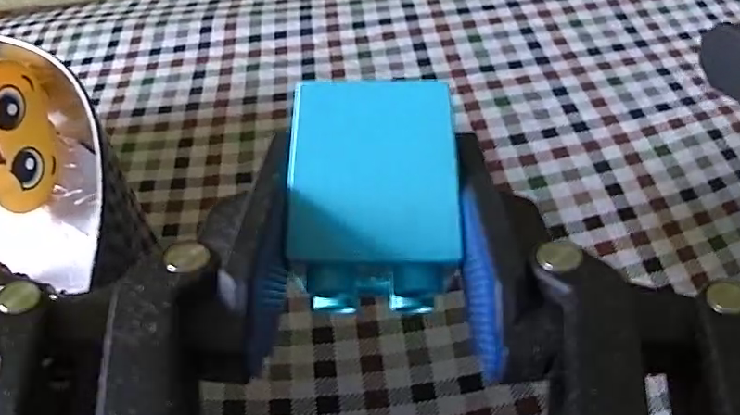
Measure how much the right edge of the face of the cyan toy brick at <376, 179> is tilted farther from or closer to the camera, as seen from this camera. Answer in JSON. {"direction": "farther", "degrees": 2}
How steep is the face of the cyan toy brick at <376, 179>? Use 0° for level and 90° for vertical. 20 degrees
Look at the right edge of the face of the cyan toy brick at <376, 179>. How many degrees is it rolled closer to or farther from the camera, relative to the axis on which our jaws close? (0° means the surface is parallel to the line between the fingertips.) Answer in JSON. {"direction": "farther", "degrees": 1}
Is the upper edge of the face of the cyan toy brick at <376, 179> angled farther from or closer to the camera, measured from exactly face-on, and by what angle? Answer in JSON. {"direction": "farther", "degrees": 21}
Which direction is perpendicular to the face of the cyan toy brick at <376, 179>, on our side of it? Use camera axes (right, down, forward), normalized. (0.02, -0.31, -0.95)
